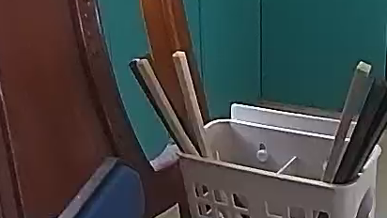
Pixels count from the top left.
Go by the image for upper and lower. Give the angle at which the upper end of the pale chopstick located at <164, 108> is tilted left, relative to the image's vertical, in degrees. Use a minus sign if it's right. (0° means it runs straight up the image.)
29
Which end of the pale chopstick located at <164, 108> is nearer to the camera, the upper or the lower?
The upper end.
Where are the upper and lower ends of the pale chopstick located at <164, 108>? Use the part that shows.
<137, 58> and <193, 158>
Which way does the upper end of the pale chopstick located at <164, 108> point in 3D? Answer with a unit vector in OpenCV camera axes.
(-0.43, -0.80, -0.42)
